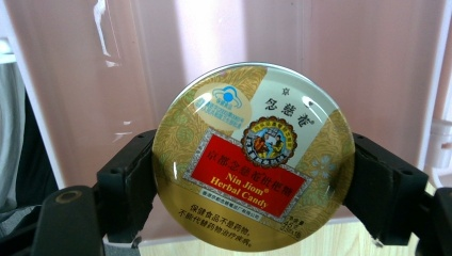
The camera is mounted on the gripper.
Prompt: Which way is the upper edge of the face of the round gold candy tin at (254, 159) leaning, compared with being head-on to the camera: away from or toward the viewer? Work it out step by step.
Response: Normal (right, down, forward): x=-0.03, y=0.27, z=-0.96
Result: toward

